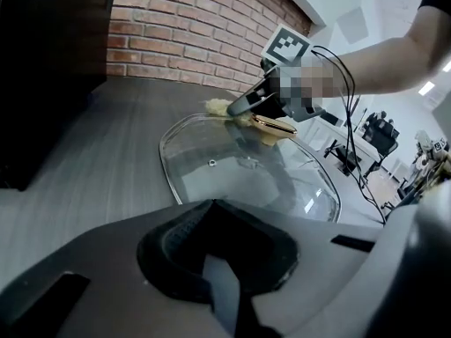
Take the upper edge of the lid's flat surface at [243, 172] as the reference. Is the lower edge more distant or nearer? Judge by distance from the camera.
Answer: nearer
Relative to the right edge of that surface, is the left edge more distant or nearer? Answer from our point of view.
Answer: nearer
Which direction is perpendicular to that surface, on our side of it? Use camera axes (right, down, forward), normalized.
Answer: (0.27, -0.70, -0.66)
